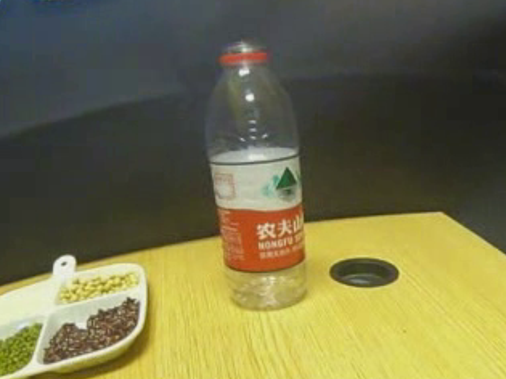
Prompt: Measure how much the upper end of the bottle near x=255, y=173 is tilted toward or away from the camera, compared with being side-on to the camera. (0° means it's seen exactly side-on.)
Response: 1° toward

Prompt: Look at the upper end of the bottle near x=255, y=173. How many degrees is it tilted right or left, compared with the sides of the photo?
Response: 4° left

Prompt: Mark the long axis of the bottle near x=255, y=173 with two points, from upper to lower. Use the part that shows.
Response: x=245, y=42 and x=265, y=309

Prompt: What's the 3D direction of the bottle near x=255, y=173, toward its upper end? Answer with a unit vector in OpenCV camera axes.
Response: [-0.07, -1.00, -0.06]

